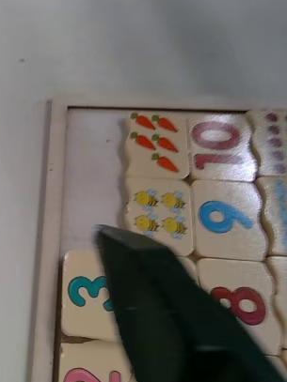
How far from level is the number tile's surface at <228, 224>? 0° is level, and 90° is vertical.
0°
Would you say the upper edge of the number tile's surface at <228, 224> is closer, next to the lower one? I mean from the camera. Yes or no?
no
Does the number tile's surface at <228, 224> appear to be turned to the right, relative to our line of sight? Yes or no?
yes
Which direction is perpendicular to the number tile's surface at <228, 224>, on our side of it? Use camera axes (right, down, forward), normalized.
x=0.23, y=-0.40, z=-0.89
